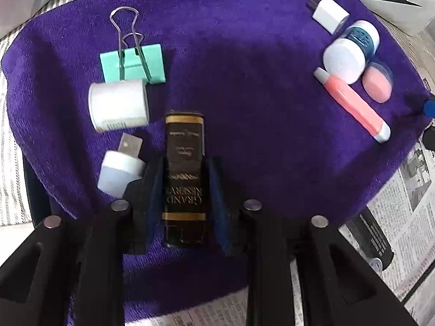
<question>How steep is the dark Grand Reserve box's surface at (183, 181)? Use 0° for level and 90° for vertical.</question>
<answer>1 deg</answer>
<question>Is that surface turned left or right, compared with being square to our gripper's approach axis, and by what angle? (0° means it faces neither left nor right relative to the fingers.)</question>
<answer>right by 2 deg</answer>
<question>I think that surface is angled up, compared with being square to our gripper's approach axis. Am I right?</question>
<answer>yes</answer>
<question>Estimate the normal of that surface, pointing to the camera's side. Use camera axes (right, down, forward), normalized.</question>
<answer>[0.18, -0.20, -0.96]</answer>
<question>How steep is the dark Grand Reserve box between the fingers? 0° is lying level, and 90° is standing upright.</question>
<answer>0 deg</answer>
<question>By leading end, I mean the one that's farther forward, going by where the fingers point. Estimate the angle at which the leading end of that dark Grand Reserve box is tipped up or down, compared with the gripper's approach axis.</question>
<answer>up by 49 deg</answer>
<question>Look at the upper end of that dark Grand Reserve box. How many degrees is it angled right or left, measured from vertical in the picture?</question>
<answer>left by 2 deg</answer>
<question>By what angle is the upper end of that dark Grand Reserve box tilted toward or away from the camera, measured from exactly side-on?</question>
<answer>away from the camera by 8 deg</answer>
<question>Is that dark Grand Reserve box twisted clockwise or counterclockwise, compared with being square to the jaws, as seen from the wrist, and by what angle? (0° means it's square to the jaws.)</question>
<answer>counterclockwise by 3 deg</answer>
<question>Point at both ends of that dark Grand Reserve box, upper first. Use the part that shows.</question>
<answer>(182, 111) and (187, 247)</answer>
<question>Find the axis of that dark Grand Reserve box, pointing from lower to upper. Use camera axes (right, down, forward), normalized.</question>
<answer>[-0.08, -0.98, 0.19]</answer>
